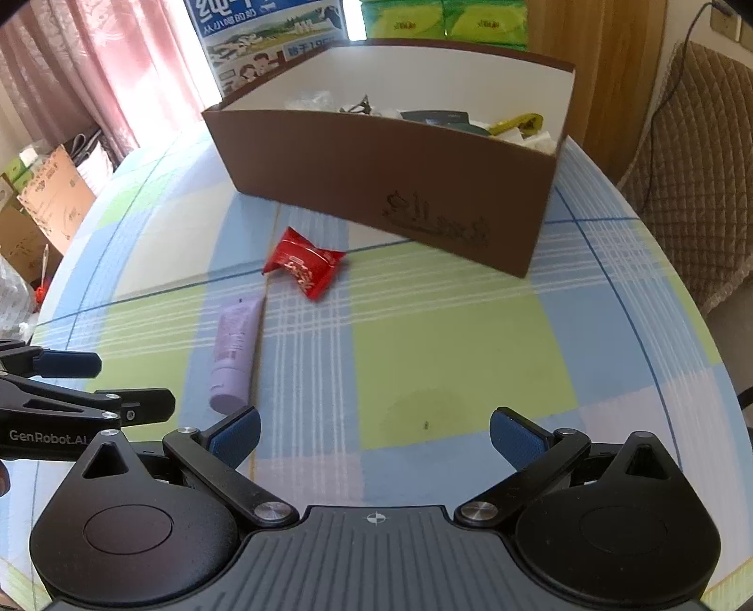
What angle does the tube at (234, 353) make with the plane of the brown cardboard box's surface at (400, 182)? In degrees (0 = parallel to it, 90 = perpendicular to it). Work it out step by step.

Ends: lower (226, 414); upper (245, 291)
Axis, upper to lower (right, down, forward): x=0.14, y=0.68, z=-0.72
Other normal: x=-0.50, y=0.76, z=-0.42
Result: 49°

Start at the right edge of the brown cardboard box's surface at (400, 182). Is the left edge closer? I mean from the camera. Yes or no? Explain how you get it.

Normal (right, down, forward): x=-0.50, y=0.76, z=-0.42
Result: no

